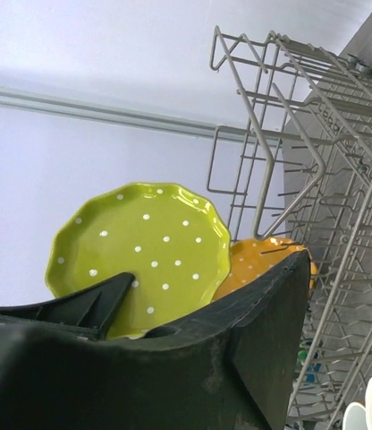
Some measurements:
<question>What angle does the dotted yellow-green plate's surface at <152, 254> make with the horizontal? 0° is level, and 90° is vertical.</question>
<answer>77°</answer>
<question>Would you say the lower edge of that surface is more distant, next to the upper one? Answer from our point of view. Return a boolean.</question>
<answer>False</answer>
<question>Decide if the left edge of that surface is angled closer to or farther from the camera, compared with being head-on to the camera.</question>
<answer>Farther</answer>
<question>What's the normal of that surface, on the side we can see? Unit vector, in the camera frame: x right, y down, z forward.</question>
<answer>[-0.14, -0.39, -0.91]</answer>
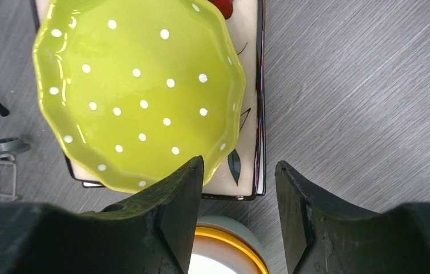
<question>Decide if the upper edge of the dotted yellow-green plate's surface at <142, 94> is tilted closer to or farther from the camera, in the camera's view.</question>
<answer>Closer</answer>
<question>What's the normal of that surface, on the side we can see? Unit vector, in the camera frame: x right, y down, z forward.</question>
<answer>[-0.29, 0.27, -0.92]</answer>
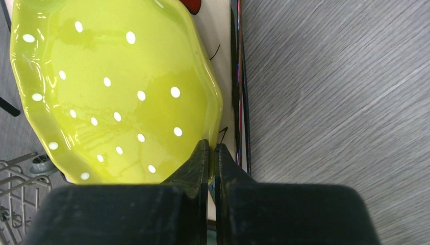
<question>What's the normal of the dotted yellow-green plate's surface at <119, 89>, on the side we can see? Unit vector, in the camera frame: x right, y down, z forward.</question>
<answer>[-0.39, 0.32, -0.86]</answer>
